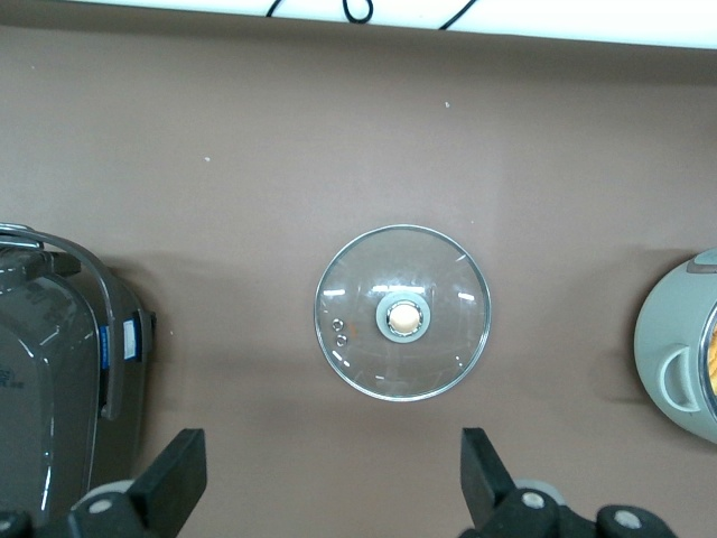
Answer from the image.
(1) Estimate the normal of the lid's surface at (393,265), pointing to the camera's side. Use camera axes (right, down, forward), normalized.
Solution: [-0.02, -0.02, -1.00]
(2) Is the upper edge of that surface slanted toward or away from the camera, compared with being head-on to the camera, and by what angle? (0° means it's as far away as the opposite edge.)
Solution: 2° away.
